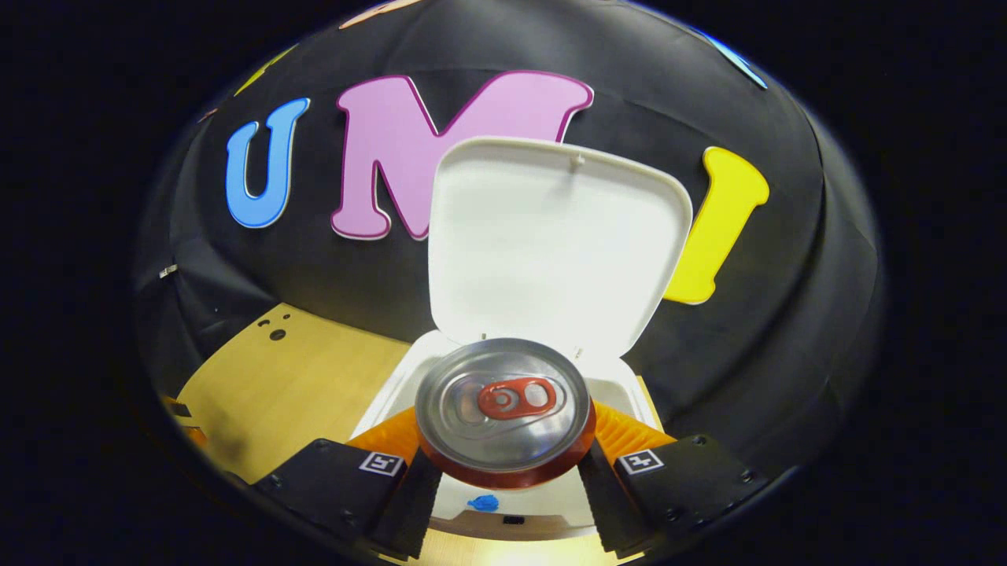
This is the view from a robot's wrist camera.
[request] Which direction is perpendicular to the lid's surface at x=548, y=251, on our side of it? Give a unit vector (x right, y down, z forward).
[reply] [-0.08, 0.45, -0.89]
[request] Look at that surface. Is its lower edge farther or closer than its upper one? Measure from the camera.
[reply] Farther.
